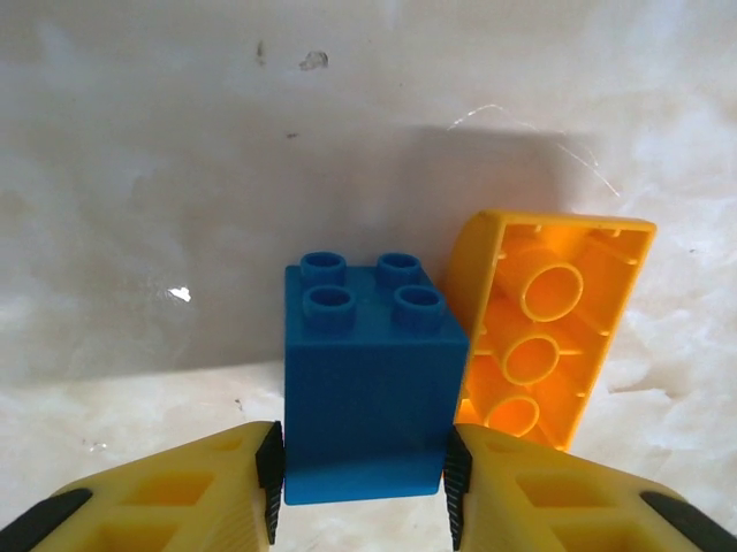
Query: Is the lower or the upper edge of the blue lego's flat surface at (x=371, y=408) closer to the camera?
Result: The upper edge
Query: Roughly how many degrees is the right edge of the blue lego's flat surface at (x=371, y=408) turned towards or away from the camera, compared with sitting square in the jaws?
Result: 7° away from the camera
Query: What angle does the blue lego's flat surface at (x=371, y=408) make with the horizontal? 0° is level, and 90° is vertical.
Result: 1°
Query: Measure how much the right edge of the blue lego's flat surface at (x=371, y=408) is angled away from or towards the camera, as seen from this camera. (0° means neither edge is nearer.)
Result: 11° away from the camera
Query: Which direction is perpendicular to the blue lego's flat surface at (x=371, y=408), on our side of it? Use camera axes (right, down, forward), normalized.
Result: x=0.14, y=0.43, z=-0.89
